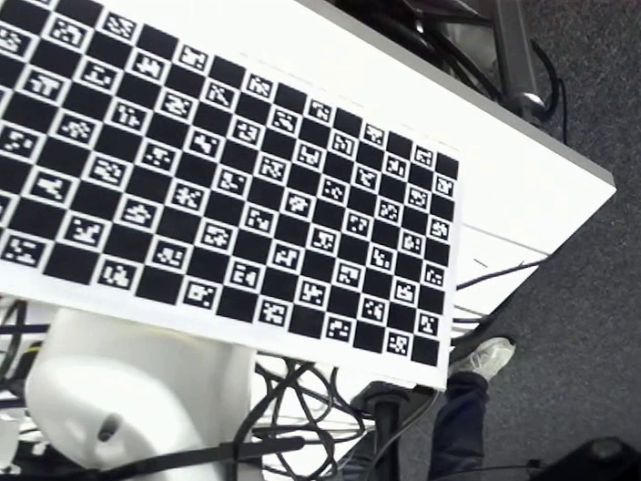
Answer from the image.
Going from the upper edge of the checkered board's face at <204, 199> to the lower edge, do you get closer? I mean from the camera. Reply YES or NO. YES
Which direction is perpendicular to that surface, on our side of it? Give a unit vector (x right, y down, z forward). (0.28, -0.44, -0.85)
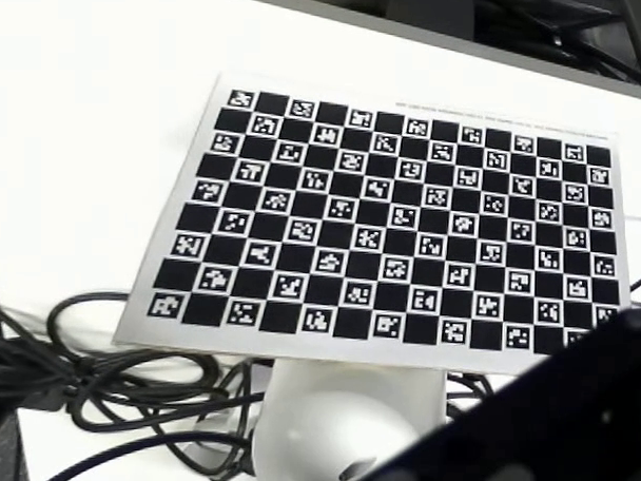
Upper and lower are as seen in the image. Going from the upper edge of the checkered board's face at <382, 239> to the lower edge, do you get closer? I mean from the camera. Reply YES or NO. YES
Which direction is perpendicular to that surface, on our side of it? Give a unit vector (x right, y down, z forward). (-0.01, -0.54, -0.84)
